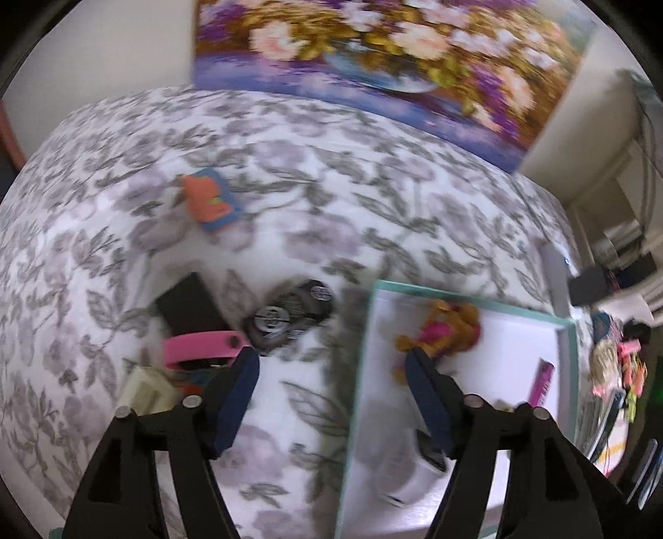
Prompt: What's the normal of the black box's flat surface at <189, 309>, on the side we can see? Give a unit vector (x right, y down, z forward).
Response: x=0.13, y=-0.58, z=-0.80

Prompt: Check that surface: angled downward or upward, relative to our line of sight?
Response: up

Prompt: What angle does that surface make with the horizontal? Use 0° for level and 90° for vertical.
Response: 11 deg

